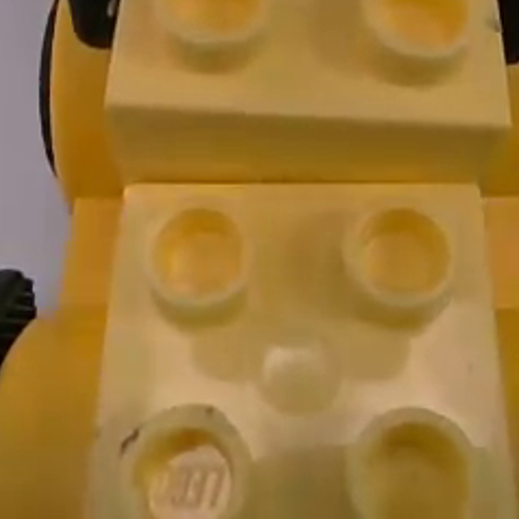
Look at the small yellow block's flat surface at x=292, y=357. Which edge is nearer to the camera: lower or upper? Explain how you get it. Normal (right, down, forward): x=-0.02, y=-0.29, z=-0.96
Result: The lower edge.
